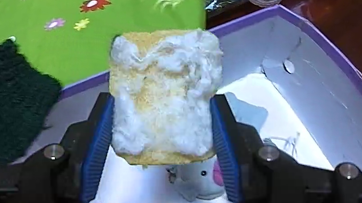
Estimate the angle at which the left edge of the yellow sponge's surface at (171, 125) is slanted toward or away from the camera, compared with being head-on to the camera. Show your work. Normal (right, down, forward): [0.00, -0.10, -1.00]
Result: Away by 2 degrees
